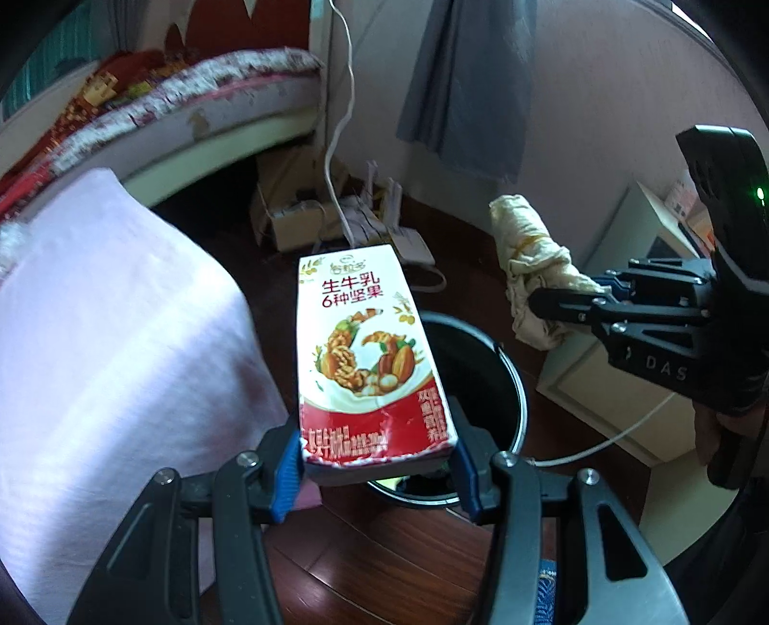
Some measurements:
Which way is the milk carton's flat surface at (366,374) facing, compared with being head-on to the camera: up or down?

up

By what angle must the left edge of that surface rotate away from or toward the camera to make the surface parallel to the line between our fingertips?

turn it 6 degrees toward the camera

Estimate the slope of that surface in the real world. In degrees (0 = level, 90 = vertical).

10 degrees

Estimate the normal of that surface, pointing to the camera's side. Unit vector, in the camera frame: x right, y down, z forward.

(-0.06, -0.65, -0.75)

